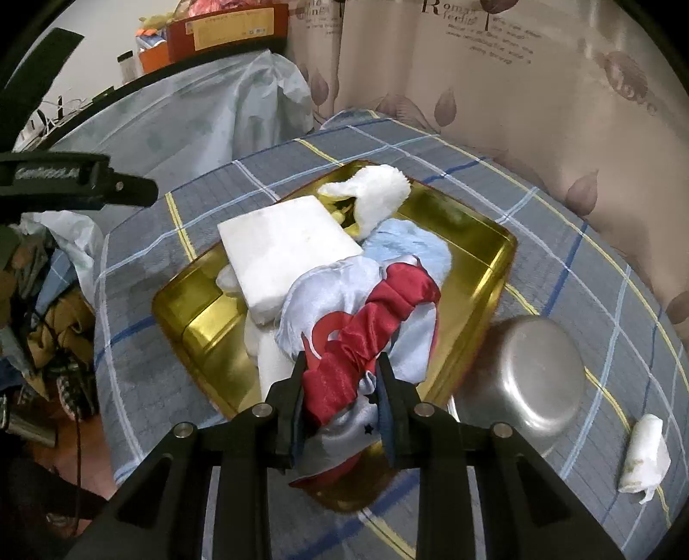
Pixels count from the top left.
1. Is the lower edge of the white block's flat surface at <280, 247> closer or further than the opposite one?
closer
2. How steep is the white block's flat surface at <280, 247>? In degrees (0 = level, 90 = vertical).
2°
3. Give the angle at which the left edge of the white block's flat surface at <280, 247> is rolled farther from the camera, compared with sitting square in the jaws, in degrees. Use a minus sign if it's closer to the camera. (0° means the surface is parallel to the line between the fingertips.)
-3
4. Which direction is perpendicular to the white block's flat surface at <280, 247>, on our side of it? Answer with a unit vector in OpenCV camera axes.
(0.06, -0.59, -0.80)
